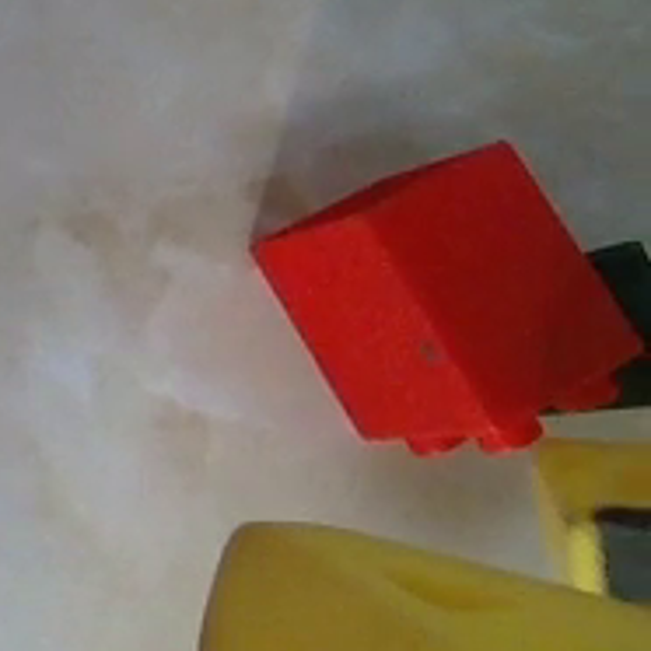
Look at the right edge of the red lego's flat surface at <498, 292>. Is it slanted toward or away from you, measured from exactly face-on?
away

